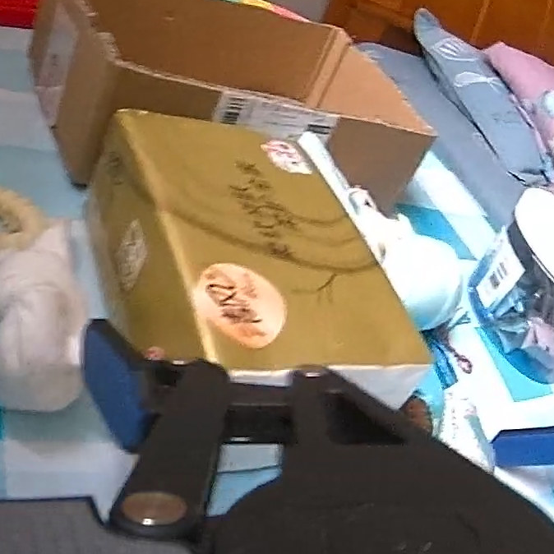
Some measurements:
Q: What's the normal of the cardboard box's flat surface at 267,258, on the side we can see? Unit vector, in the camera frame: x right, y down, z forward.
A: (0.46, -0.68, -0.58)
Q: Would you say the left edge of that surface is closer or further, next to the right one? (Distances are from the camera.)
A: Closer.
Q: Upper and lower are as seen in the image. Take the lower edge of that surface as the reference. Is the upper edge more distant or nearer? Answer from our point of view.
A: More distant.
